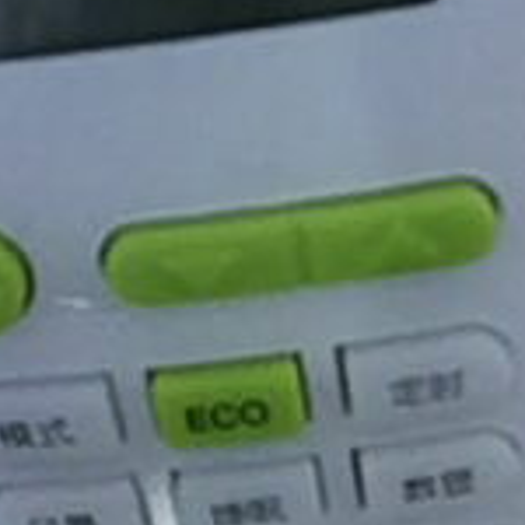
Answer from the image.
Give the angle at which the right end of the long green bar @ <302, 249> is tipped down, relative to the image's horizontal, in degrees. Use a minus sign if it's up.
-8
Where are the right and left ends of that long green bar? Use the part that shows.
<500, 218> and <103, 272>
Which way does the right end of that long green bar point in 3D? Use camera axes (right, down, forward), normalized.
[0.99, -0.13, -0.02]
